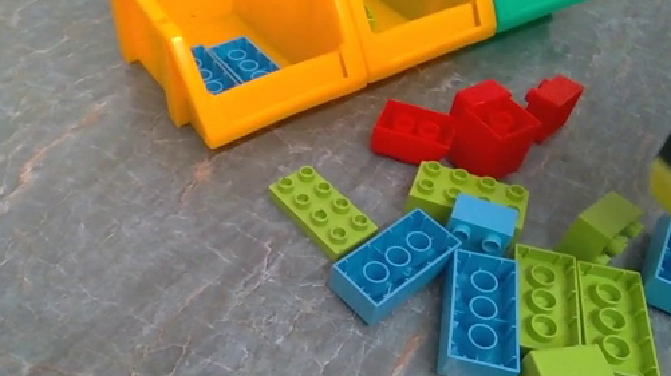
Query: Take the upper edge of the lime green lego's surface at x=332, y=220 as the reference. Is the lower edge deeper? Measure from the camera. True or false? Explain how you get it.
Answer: Normal (right, down, forward): (0.08, -0.69, -0.72)
Result: false
